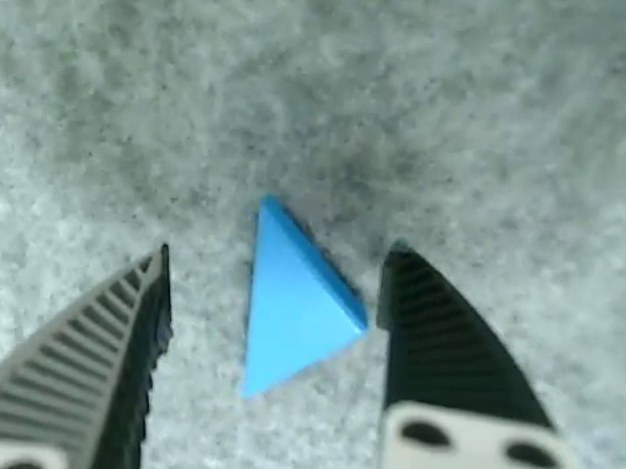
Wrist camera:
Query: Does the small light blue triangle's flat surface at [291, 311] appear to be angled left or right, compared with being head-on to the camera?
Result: Left
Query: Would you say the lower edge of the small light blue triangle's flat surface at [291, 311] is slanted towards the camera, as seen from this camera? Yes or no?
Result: No
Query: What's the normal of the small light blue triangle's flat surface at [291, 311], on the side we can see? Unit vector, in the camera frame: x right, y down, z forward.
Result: [-0.11, 0.48, -0.87]
